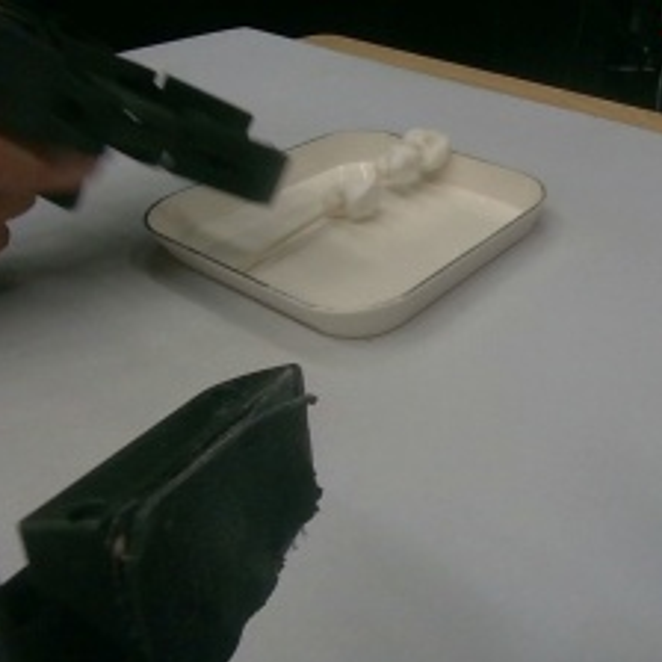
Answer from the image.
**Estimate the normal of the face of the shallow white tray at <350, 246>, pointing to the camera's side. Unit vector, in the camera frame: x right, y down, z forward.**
(-0.16, -0.79, -0.59)

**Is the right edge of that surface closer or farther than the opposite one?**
closer

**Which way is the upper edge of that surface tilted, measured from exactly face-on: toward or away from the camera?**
away

